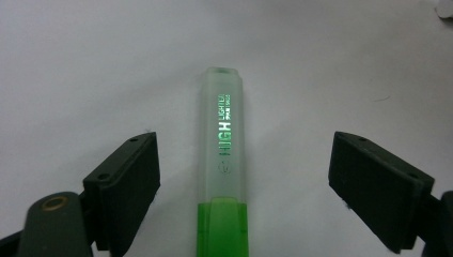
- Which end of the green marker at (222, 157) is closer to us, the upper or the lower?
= Lower.
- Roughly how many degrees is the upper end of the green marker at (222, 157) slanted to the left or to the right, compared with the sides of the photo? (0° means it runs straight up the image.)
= 0 degrees.
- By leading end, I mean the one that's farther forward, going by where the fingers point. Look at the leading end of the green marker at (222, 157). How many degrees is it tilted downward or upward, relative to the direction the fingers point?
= Up by 48 degrees.
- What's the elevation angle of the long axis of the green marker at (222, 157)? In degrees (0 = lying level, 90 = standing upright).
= 1 degree.
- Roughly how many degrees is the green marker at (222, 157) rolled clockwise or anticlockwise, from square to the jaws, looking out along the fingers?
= 0 degrees.
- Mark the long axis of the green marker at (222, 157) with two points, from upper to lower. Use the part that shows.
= (222, 67) and (222, 256)
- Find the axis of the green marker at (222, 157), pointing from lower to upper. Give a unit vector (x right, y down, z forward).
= x=0.00, y=-0.91, z=0.42
